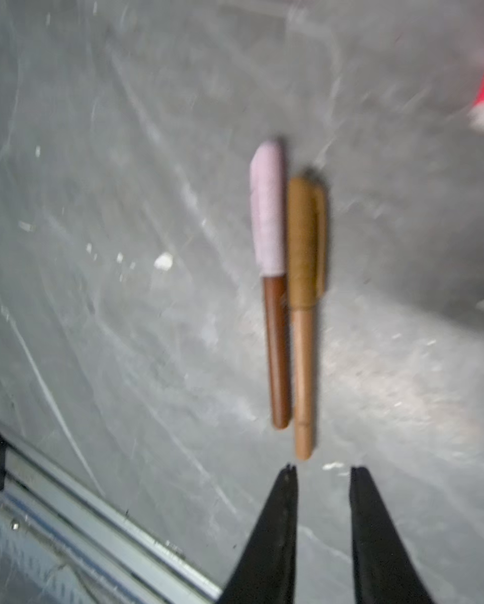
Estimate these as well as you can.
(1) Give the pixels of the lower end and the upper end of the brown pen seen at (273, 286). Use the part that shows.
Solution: (283, 428) and (263, 141)
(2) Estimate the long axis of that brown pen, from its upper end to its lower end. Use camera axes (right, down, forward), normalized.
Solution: [0.09, 0.98, 0.20]
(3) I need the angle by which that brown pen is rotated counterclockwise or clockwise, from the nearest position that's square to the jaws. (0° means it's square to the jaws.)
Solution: 3 deg counterclockwise
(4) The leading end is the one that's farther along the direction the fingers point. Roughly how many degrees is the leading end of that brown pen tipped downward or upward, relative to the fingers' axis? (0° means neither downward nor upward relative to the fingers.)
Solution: 74 deg upward
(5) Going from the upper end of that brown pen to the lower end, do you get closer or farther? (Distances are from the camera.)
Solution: farther
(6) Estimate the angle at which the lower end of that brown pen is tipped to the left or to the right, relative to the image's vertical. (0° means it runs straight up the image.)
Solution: 4 deg to the right
